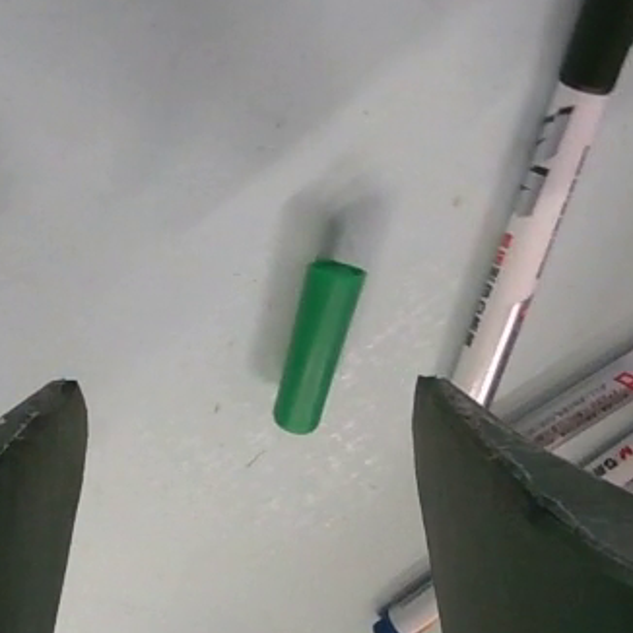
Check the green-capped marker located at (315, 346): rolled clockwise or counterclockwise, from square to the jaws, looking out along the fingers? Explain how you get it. Ends: upper (339, 261); lower (290, 432)
Axis, lower to upper (right, down, forward): (0.24, -0.85, -0.46)
Fingers: (-0.05, -0.78, 0.62)
Result: CW
